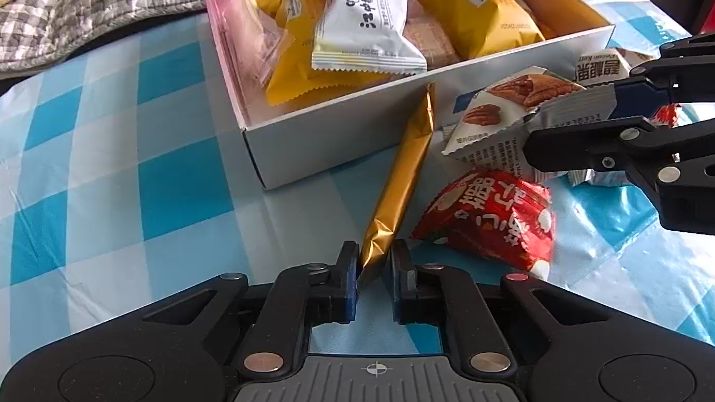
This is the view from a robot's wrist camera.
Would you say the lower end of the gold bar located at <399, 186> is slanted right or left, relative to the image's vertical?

left

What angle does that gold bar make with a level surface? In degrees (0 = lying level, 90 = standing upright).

1°

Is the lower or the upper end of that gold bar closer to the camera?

lower

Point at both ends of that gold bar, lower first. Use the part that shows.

<361, 287> and <436, 84>

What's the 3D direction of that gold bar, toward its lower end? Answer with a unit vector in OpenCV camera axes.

[-0.35, 0.82, -0.46]

